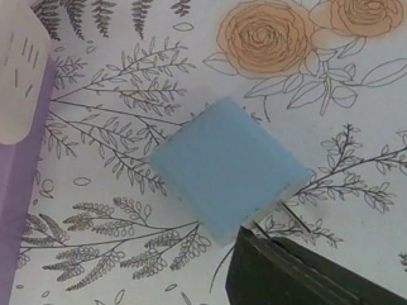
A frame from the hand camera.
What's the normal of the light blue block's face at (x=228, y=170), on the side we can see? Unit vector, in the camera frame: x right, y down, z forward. [-0.07, -0.31, -0.95]
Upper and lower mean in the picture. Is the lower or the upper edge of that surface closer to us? lower
